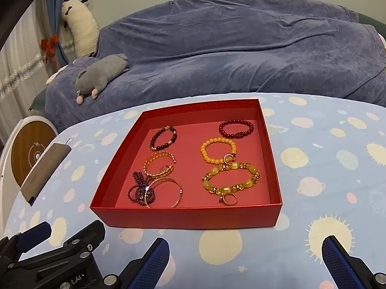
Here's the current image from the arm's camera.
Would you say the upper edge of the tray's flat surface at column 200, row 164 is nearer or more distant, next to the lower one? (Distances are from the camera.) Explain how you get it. Normal (right, down, forward): [-0.21, -0.77, -0.60]
Result: More distant
